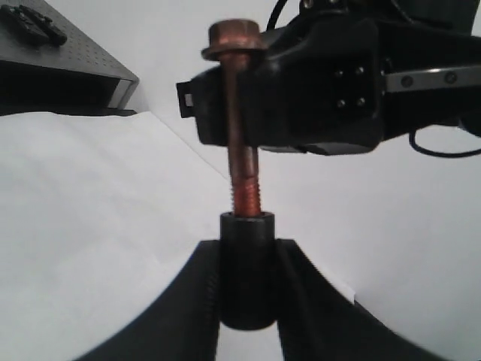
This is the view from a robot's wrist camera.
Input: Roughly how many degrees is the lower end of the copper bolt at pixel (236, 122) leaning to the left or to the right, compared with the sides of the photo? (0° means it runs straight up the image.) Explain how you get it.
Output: Ends: lower (247, 217); upper (224, 20)
Result: 7 deg to the right
